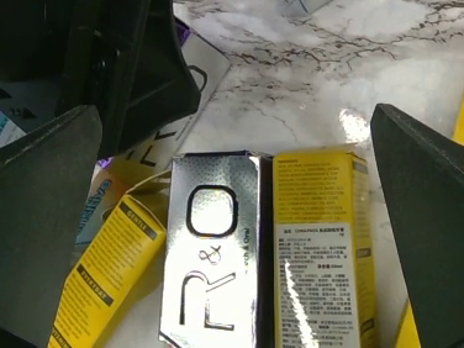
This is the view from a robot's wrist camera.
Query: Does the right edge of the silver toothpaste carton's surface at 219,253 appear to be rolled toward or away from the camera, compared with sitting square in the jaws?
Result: Toward
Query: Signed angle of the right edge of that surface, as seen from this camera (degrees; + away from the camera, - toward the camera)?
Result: -22
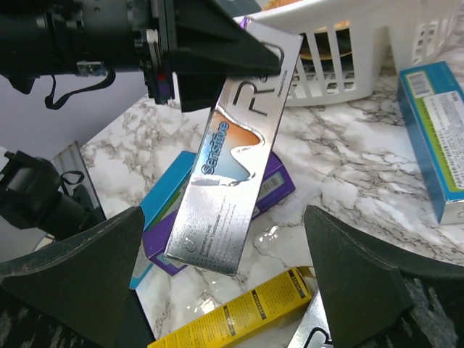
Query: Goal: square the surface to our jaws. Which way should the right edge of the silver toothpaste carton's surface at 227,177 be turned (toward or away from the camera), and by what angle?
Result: Turn it 5° toward the camera
